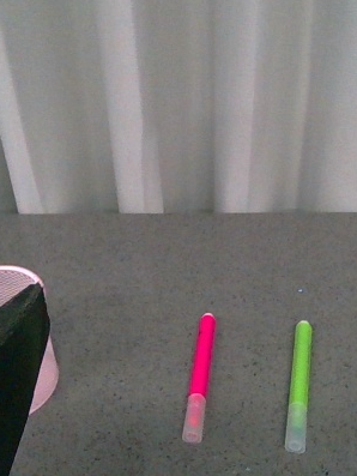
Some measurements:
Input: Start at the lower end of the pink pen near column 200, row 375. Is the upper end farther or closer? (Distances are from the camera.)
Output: farther
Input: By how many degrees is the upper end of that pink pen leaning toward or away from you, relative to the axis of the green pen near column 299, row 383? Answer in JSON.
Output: {"direction": "toward", "degrees": 1}
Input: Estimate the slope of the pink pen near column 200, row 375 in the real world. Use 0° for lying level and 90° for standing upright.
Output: 4 degrees
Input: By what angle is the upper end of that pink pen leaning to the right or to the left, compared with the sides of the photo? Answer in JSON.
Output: {"direction": "right", "degrees": 8}
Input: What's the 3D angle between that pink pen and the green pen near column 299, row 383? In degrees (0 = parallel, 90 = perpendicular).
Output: 7 degrees
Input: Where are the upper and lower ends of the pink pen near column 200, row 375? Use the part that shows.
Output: column 208, row 313 and column 191, row 443
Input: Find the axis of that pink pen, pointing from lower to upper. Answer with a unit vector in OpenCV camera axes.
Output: x=0.15, y=-0.63, z=0.76
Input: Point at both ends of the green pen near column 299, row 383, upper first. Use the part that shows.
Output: column 304, row 320 and column 294, row 452
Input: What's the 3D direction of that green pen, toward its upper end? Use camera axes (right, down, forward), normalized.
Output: x=0.27, y=-0.60, z=0.75
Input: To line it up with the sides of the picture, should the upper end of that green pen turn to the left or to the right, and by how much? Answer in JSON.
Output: {"turn": "left", "degrees": 5}
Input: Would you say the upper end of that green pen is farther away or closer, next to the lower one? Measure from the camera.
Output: farther away
